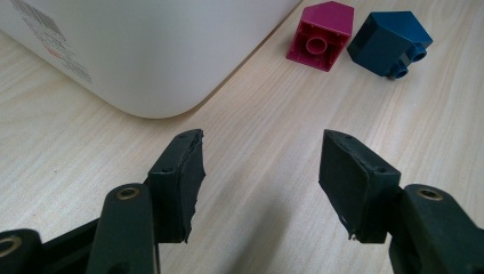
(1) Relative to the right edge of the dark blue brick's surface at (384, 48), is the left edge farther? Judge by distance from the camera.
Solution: yes
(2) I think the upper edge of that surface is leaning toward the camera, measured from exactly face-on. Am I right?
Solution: yes
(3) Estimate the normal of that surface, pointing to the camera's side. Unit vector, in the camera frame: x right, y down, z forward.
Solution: (-0.53, 0.68, -0.51)
